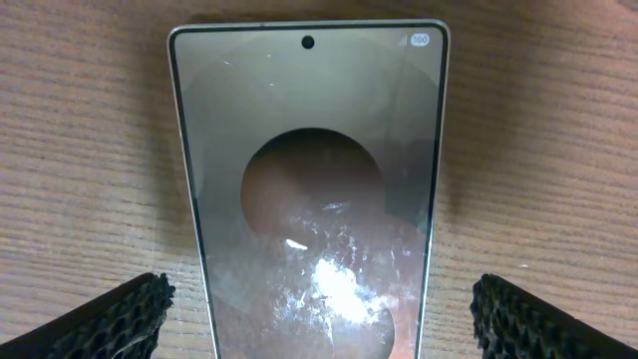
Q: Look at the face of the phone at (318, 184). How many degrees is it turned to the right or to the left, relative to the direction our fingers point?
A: 1° to the right
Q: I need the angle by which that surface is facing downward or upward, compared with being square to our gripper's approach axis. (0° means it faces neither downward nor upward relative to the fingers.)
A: 8° upward
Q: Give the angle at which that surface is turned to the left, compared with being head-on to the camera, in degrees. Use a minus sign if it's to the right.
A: -1
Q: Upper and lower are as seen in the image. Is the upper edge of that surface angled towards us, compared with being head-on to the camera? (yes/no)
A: yes
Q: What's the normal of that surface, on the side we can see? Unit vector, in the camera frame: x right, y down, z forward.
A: [0.01, 0.31, -0.95]
